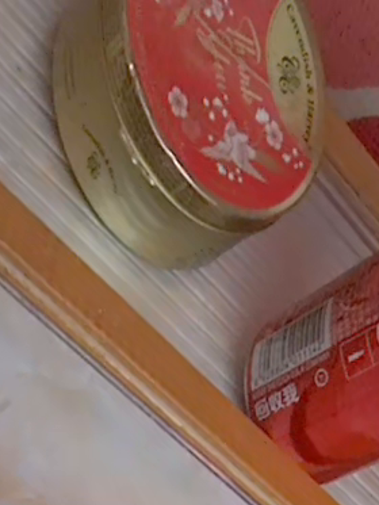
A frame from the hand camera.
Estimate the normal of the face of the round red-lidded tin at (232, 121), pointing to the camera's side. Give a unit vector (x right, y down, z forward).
[0.65, -0.39, -0.65]
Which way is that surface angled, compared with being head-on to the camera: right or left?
Right
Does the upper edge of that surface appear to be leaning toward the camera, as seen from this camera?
No
